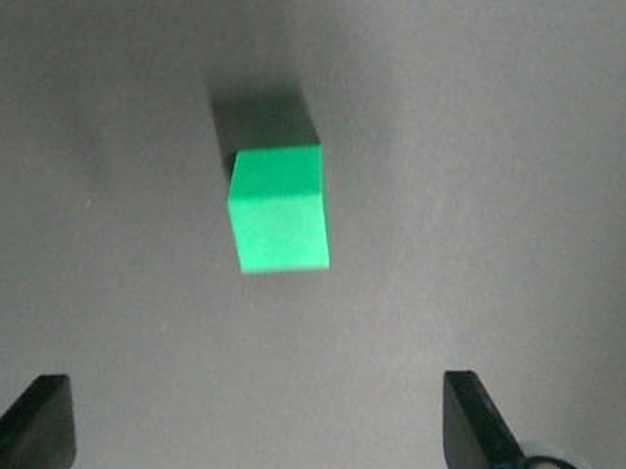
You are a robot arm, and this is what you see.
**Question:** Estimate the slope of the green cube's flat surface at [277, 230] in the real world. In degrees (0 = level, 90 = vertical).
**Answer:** 2°

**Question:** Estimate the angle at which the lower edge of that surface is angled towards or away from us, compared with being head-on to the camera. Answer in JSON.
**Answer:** {"direction": "away", "degrees": 38}

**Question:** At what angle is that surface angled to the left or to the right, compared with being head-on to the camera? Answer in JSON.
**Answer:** {"direction": "left", "degrees": 5}

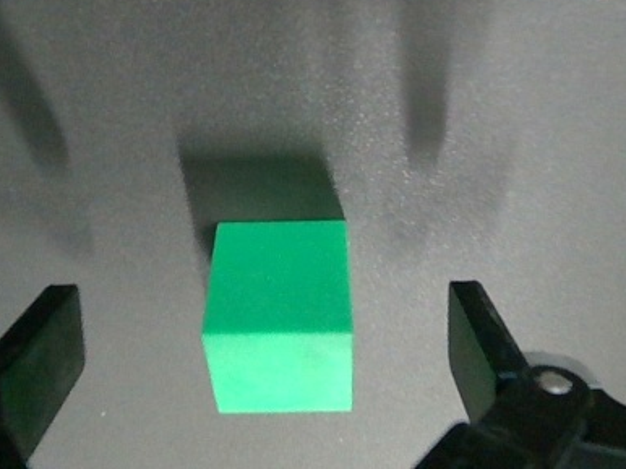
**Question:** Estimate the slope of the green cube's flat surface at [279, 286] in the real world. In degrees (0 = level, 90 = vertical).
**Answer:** 88°

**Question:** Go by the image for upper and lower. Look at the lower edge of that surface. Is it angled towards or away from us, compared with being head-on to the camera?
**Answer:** towards

